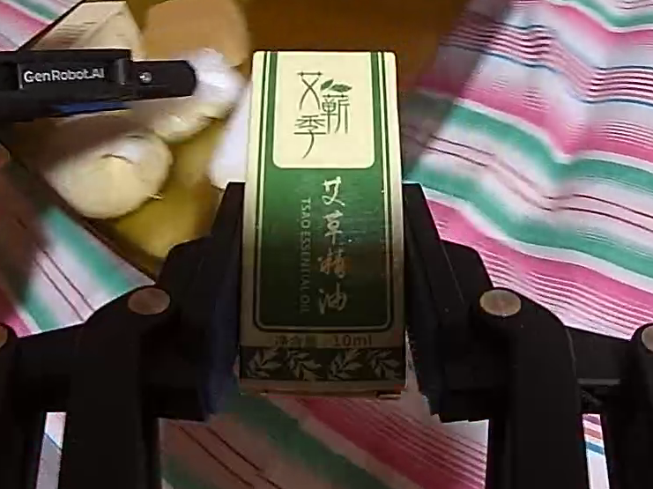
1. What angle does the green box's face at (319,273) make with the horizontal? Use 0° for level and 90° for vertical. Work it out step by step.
Normal (right, down, forward): x=0.01, y=-0.11, z=-0.99
Up: x=-0.20, y=-0.52, z=-0.83
Result: 29 deg
